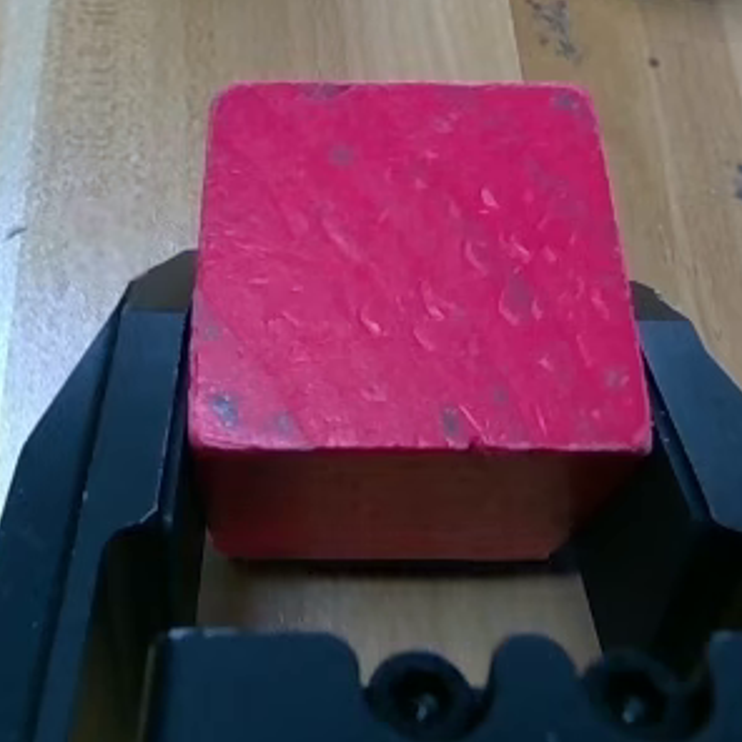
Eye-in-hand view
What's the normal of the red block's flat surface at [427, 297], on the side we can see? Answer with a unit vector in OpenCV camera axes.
[0.08, -0.36, -0.93]
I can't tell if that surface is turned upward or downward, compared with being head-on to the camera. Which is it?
Up.
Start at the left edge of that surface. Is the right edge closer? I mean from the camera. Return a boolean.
False
